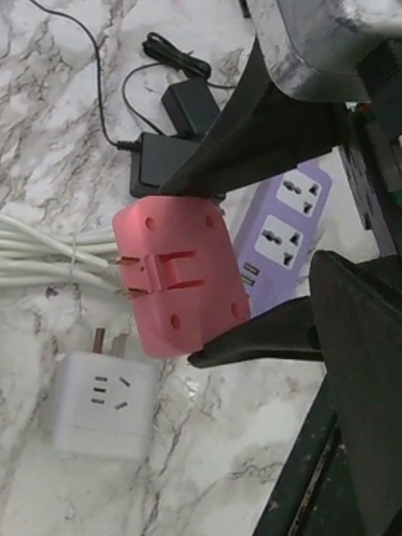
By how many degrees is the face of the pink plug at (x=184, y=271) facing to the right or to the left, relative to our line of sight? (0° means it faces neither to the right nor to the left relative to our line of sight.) 43 degrees to the right
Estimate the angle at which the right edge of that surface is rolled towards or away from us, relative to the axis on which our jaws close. 40 degrees away from us
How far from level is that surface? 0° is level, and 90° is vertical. 23 degrees
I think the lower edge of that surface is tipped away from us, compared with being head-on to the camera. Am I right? no
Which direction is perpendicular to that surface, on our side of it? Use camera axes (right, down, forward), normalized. (0.68, -0.27, -0.68)
